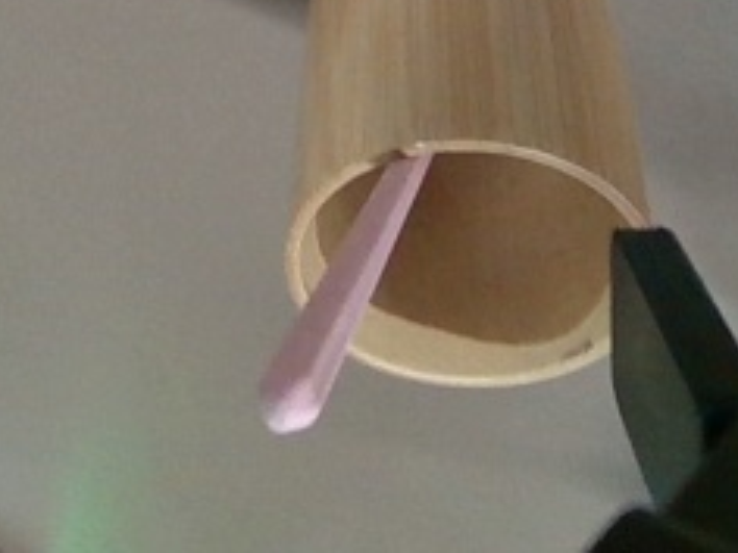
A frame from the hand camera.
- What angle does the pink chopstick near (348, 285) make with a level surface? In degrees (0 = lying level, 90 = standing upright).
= 63°.
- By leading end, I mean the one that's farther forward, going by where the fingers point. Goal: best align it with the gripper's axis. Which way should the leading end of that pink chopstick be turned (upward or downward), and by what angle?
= Turn it 1° down.
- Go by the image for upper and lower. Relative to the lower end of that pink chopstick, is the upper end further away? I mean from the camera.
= Yes.
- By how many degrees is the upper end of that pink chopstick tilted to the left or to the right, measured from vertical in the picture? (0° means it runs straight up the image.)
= 27° right.
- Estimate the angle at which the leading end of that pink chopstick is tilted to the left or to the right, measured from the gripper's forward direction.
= 16° right.
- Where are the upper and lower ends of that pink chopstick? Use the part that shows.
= (419, 148) and (272, 431)
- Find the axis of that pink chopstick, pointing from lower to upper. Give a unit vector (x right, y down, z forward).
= (0.24, -0.46, 0.85)
